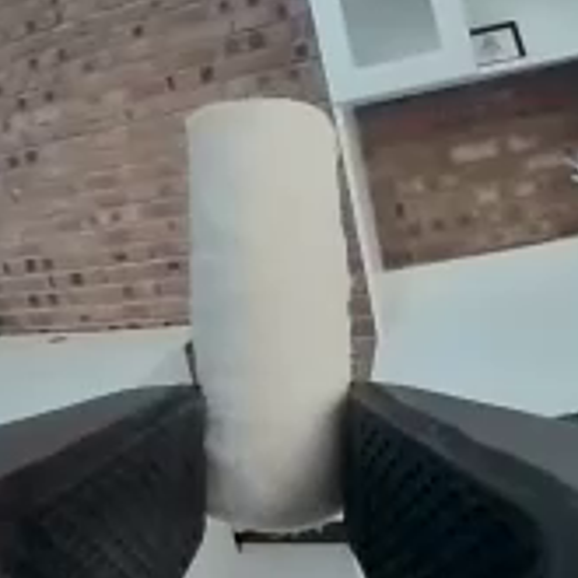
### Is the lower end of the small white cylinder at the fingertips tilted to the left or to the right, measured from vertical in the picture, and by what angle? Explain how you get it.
Ends: lower (276,531); upper (259,99)
Result: 2° to the right

